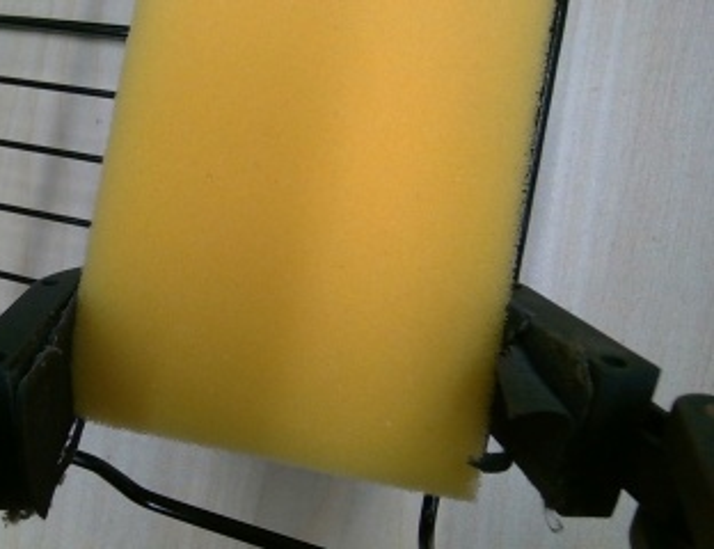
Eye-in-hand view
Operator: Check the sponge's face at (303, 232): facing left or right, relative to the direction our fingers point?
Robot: Left.
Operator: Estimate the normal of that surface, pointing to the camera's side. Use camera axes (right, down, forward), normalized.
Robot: x=0.11, y=-0.03, z=-0.99
